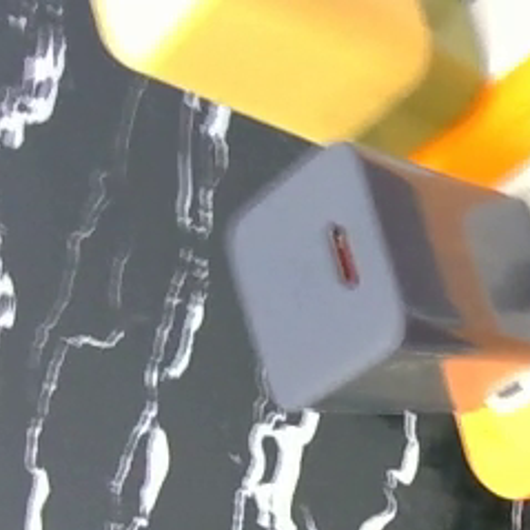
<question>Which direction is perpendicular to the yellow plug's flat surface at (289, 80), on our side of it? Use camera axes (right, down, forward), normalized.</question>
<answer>[0.11, 0.85, -0.52]</answer>
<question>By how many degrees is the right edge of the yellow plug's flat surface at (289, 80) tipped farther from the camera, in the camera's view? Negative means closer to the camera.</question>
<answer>8</answer>
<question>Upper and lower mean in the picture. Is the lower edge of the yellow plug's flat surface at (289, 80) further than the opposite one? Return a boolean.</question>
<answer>true</answer>
